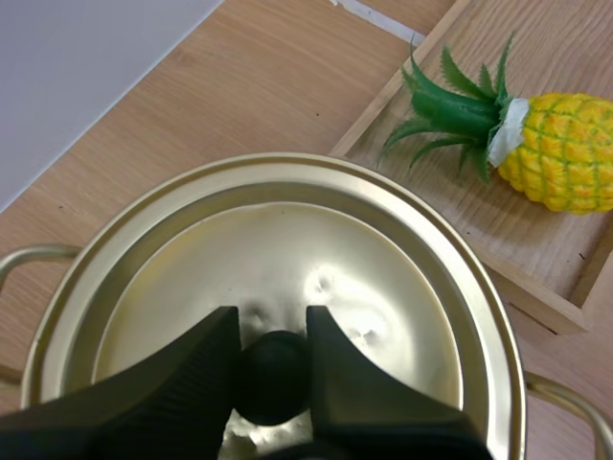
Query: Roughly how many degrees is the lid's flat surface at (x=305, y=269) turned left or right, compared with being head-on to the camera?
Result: Left by 2°.
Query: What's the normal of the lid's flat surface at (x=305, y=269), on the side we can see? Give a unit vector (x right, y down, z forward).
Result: x=-0.03, y=-0.20, z=-0.98
